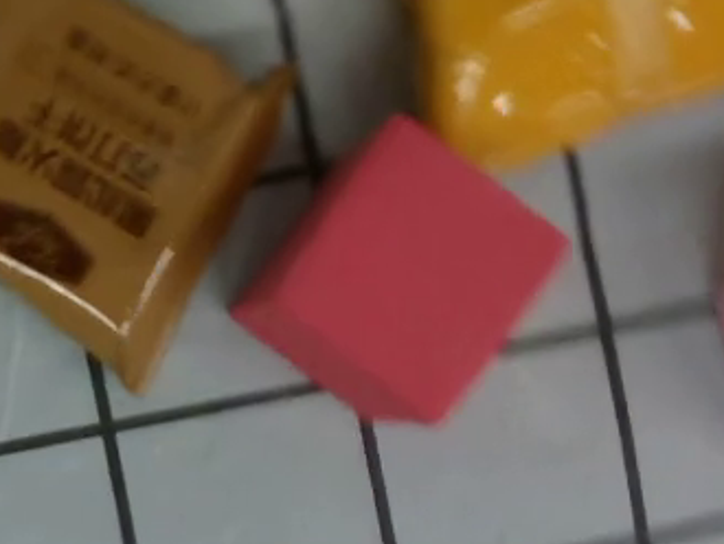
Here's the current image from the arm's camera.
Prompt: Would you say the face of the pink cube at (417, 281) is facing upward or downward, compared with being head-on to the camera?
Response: upward

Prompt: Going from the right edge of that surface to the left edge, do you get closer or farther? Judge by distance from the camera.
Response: closer

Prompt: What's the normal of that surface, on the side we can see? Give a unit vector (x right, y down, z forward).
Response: [0.26, -0.16, -0.95]

